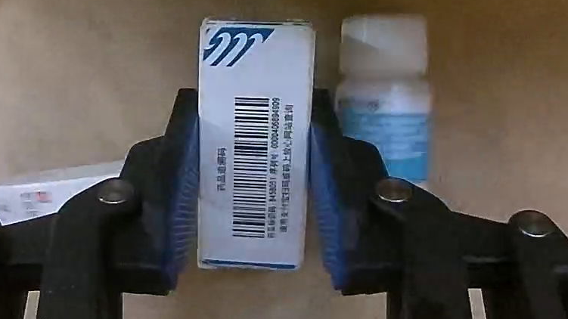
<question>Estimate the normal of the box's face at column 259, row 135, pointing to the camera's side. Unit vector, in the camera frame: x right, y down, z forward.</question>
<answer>(-0.02, 0.20, -0.98)</answer>
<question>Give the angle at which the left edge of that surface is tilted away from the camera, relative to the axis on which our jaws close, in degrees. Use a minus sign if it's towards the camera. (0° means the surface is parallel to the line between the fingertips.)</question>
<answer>6</answer>
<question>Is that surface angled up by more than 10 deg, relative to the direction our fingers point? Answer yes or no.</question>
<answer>yes</answer>
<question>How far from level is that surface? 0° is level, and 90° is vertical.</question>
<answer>6 deg</answer>
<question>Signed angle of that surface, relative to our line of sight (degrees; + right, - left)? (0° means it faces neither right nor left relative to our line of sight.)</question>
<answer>-4</answer>
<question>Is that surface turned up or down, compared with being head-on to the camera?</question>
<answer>down</answer>
